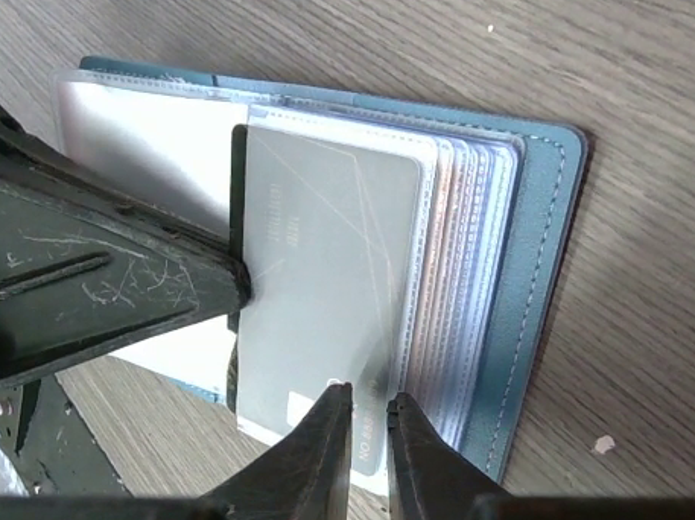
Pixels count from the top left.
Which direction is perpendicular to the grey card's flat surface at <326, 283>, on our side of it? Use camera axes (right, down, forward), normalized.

x=-0.58, y=0.15, z=-0.80

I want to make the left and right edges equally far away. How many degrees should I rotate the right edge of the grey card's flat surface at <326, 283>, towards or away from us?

Turn it away from us by 38 deg.

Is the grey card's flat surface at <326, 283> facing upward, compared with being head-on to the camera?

No.

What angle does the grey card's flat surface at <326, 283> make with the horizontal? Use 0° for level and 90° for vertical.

8 deg.

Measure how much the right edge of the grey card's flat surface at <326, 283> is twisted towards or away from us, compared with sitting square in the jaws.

Towards by 33 deg.

